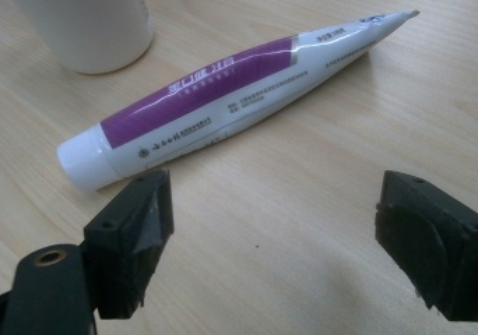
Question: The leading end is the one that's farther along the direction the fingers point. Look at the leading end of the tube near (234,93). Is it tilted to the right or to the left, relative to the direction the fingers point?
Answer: to the right

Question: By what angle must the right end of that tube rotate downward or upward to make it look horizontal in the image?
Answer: turn it 25° downward

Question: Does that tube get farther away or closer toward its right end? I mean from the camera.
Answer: farther away

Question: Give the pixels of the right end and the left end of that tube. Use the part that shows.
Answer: (416,10) and (66,172)

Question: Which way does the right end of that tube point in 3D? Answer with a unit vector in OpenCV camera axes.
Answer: x=0.88, y=-0.45, z=0.14

